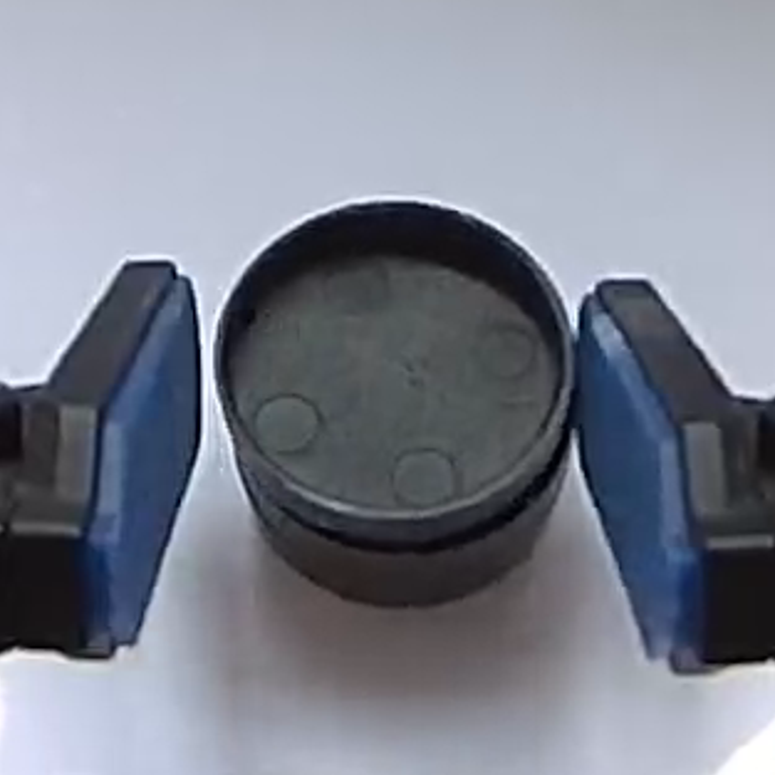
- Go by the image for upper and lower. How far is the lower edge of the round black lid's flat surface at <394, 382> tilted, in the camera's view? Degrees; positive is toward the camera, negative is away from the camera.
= 22
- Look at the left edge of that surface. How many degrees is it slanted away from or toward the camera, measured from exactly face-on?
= away by 1 deg
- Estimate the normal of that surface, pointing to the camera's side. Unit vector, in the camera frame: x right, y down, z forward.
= (-0.02, -0.38, -0.93)
